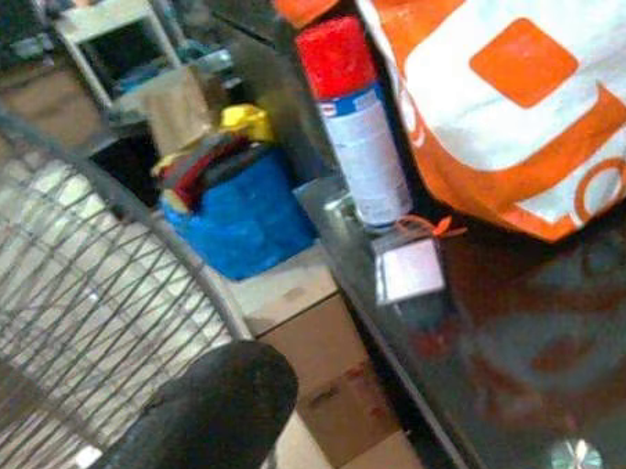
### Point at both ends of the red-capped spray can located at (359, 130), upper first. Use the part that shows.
(324, 21) and (391, 226)

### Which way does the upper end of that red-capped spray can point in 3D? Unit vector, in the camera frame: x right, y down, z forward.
x=-0.34, y=-0.79, z=-0.51

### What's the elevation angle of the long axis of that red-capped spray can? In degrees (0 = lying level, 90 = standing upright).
85 degrees

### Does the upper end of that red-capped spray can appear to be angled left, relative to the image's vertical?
Yes

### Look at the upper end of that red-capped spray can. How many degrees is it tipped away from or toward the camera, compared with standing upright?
Toward the camera by 1 degree

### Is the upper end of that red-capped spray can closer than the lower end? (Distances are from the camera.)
Yes

